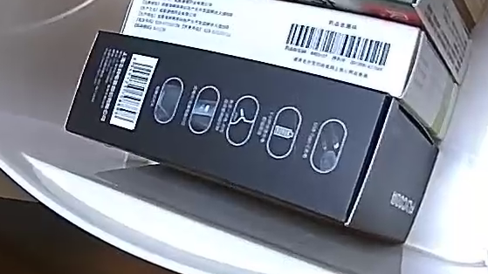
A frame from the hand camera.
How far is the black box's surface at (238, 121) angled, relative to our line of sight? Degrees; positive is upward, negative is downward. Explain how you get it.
Normal (right, down, forward): [-0.48, -0.26, -0.84]
Result: 18

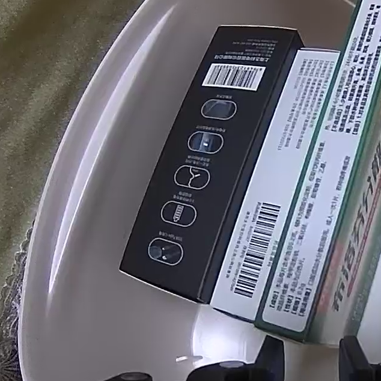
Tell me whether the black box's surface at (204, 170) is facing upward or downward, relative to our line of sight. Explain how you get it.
Normal (right, down, forward): [-0.44, -0.34, -0.83]
Result: Up

